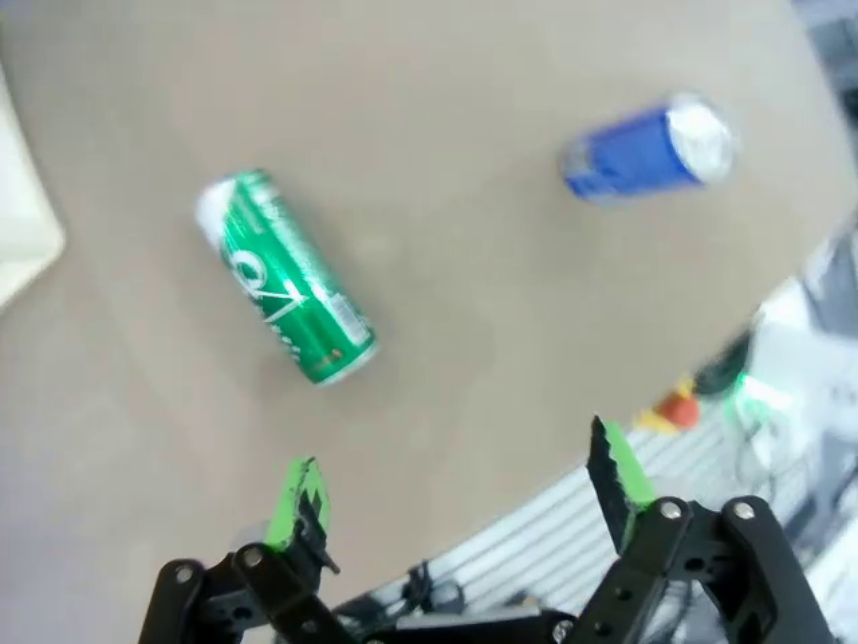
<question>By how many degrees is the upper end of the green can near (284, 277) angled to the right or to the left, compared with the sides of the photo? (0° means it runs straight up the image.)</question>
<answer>To the left by 35 deg</answer>
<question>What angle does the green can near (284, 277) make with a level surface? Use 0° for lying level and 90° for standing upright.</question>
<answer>1 deg</answer>
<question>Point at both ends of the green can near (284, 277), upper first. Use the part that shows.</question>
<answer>(218, 180) and (353, 371)</answer>
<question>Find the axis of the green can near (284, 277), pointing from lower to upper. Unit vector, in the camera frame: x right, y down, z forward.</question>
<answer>(-0.56, -0.81, -0.21)</answer>
